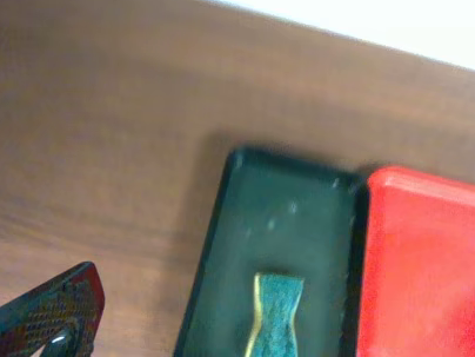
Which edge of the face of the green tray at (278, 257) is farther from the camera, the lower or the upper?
Upper
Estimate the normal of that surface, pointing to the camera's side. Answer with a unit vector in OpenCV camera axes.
x=0.07, y=-0.34, z=-0.94
